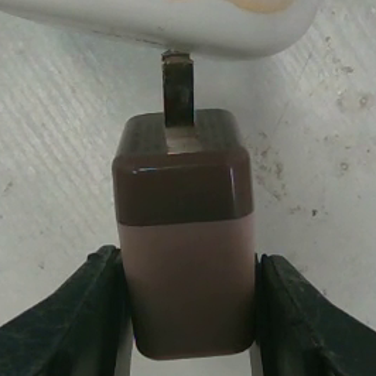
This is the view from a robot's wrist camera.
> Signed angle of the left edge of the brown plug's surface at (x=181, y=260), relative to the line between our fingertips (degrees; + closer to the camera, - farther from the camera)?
3
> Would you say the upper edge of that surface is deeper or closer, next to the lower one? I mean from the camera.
closer
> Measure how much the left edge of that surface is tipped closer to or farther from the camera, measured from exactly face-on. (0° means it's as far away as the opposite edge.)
closer to the camera by 1°
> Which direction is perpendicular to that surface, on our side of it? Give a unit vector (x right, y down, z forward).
(0.03, 0.34, -0.94)
